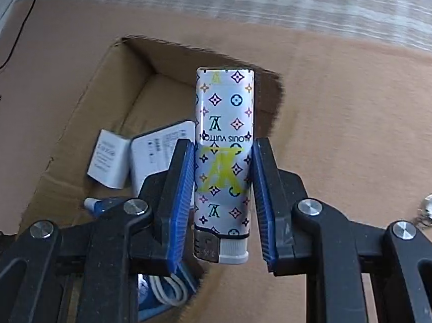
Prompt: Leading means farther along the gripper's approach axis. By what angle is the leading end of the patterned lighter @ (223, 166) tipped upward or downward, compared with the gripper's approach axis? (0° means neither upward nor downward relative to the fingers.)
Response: 63 degrees up

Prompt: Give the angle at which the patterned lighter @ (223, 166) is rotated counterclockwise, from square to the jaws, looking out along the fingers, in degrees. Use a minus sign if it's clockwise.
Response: 1

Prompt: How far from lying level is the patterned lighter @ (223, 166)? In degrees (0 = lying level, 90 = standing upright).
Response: 16 degrees

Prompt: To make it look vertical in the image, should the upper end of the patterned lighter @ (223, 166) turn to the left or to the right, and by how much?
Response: turn it 1 degree right

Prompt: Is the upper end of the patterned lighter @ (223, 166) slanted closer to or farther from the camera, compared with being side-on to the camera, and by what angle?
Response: 7 degrees closer

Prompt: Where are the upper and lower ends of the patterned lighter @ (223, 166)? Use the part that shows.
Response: (221, 68) and (224, 263)

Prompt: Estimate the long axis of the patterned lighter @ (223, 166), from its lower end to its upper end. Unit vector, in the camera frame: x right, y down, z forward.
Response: [-0.01, -1.00, -0.09]

